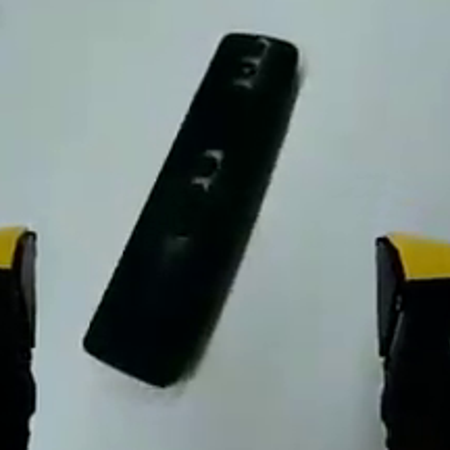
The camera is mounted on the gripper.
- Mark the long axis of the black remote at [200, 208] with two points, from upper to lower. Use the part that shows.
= [268, 35] and [126, 374]
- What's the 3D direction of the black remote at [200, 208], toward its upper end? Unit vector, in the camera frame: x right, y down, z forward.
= [0.34, -0.92, 0.20]
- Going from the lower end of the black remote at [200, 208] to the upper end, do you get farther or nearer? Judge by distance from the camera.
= farther
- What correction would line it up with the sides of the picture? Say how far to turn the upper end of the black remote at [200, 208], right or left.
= turn it 23 degrees left
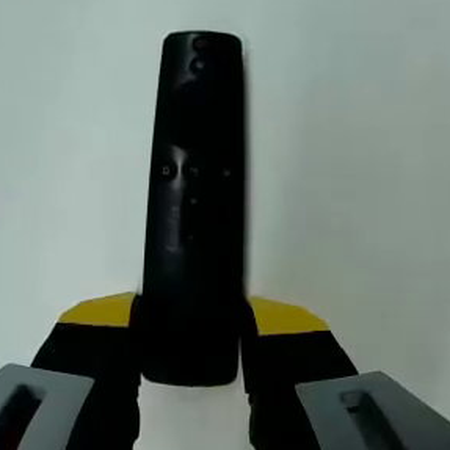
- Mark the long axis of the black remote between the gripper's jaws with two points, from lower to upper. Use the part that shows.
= [188, 385] and [206, 32]
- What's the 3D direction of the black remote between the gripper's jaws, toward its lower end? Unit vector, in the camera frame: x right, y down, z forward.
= [-0.03, 1.00, -0.07]
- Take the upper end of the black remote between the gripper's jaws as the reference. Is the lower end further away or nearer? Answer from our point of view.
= nearer
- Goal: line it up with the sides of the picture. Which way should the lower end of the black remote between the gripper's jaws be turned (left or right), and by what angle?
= turn it 3 degrees right
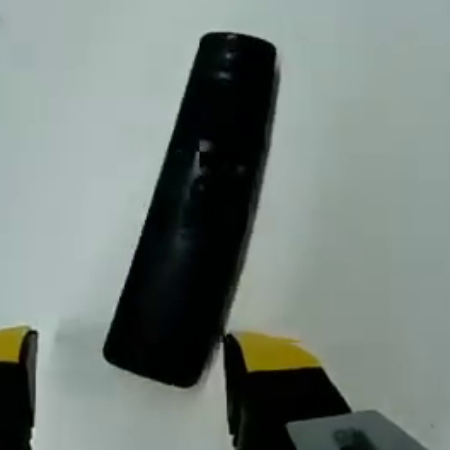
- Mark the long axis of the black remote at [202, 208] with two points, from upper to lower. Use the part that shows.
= [241, 34] and [150, 378]
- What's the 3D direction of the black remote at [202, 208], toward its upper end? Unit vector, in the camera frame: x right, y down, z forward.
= [0.23, -0.95, 0.19]
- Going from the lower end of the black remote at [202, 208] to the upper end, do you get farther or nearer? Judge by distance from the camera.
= farther
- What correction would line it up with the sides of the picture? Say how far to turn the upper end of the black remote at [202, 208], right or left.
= turn it 15 degrees left
